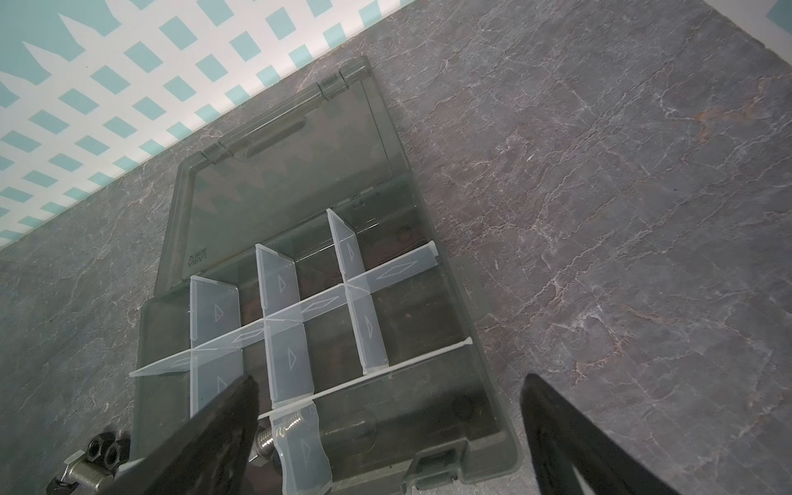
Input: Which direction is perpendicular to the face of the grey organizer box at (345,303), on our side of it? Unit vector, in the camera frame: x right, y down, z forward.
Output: [-0.28, -0.31, -0.91]
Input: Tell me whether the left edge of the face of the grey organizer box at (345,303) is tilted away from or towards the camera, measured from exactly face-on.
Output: Away
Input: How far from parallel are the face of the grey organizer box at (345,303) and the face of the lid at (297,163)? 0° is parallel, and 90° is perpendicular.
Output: 1°
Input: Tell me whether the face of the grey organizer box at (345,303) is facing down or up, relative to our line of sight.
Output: Up
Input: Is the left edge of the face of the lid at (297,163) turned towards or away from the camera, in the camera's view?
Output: Away
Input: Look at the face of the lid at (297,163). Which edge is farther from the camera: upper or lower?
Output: Upper
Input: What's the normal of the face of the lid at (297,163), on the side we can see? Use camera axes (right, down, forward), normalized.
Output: [-0.28, -0.29, -0.92]
